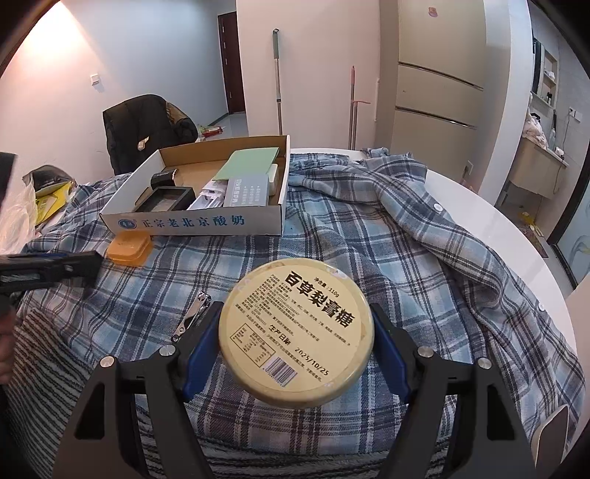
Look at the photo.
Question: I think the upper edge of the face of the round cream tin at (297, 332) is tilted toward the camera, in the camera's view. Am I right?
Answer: nope

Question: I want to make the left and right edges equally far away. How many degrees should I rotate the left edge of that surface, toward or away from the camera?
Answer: turn it 5 degrees toward the camera

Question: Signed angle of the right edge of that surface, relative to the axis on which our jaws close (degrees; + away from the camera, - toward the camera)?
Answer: -6

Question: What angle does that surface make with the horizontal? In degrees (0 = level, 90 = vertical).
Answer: 6 degrees

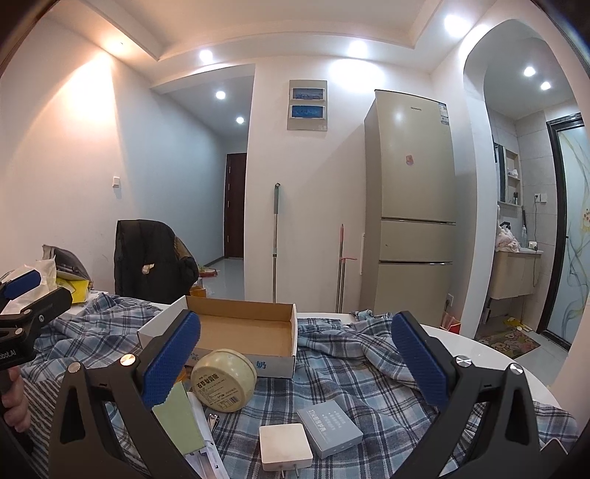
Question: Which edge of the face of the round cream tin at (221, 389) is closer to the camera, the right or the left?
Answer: right

